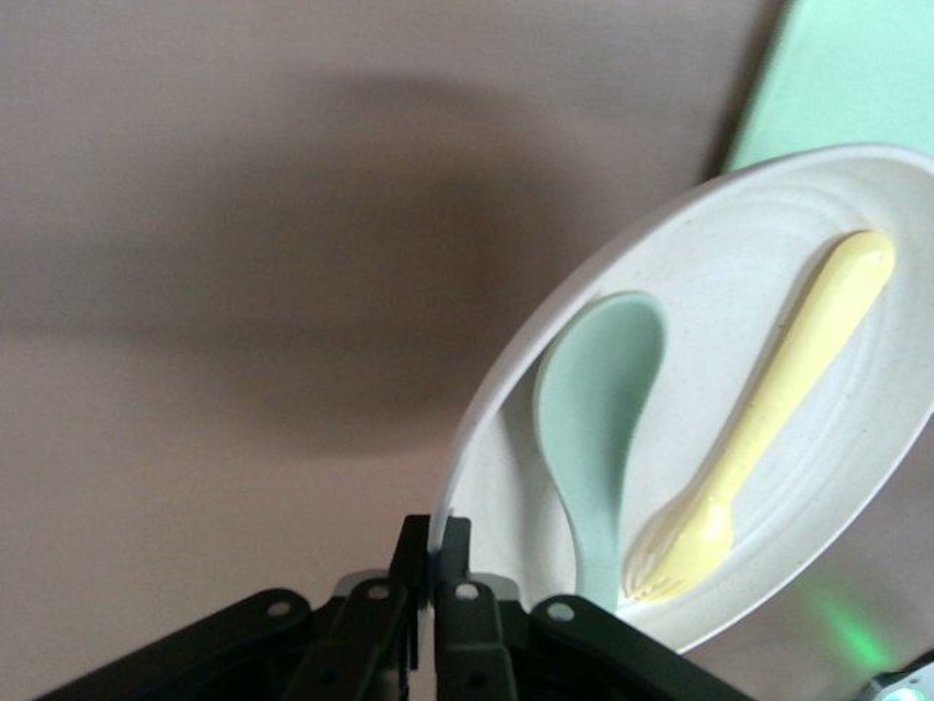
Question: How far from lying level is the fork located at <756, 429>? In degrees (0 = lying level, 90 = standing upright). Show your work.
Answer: Ends: lower <645, 609>; upper <876, 231>
Axis, upper to lower (right, down, forward): x=-0.33, y=0.88, z=0.34
Up: x=0.23, y=0.50, z=-0.83
Result: 5°

